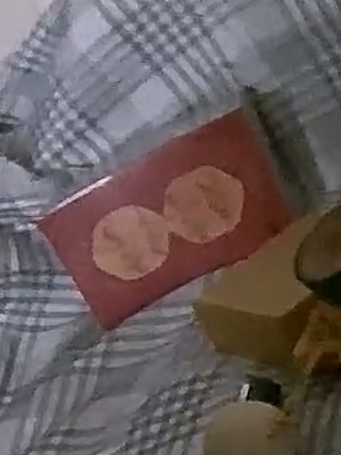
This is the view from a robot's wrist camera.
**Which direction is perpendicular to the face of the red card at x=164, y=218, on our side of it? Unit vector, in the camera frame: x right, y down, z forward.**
[-0.11, 0.32, -0.94]

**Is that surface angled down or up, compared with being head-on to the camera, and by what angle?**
down by 18 degrees

